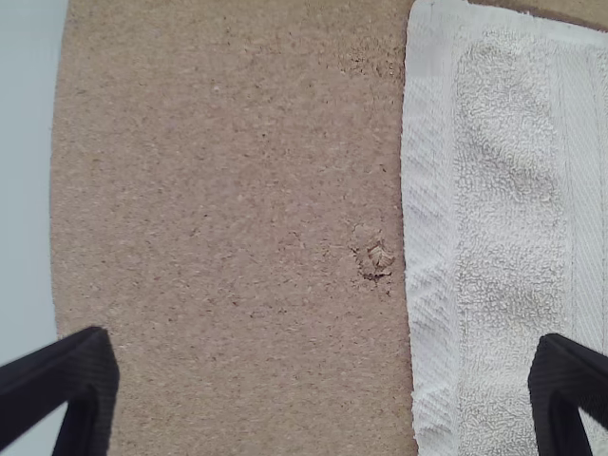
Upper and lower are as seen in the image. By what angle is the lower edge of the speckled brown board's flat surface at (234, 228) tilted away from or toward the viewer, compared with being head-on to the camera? 2° away.
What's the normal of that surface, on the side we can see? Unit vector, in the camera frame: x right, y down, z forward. [0.01, 0.03, -1.00]
